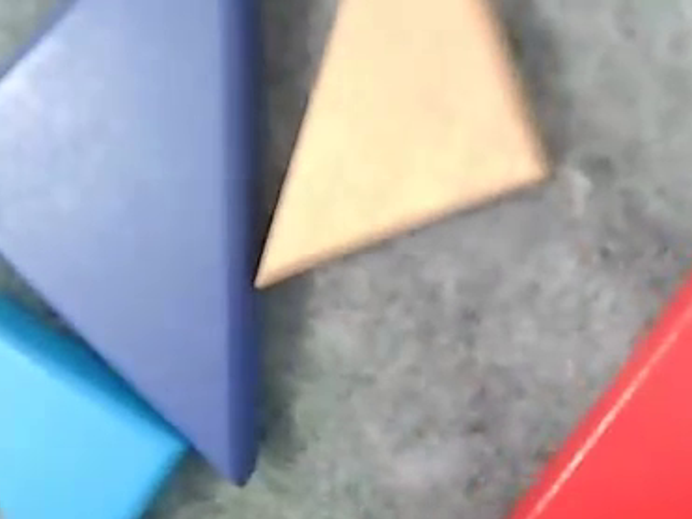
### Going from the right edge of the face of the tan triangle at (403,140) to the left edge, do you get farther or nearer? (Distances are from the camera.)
farther

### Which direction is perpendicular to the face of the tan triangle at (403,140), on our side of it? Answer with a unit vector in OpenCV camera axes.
[-0.21, 0.24, -0.95]

